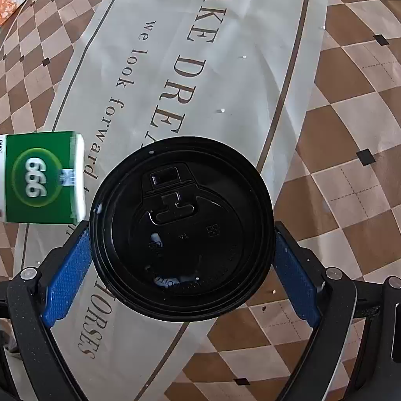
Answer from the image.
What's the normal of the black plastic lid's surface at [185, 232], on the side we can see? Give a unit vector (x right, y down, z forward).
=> [0.01, -0.10, -0.99]
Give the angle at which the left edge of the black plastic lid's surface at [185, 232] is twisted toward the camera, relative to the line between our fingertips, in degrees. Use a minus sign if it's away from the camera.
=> -4
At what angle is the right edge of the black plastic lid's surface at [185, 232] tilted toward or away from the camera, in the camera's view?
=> 3° toward the camera.
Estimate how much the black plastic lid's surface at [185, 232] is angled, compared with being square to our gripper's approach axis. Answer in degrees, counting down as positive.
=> -31
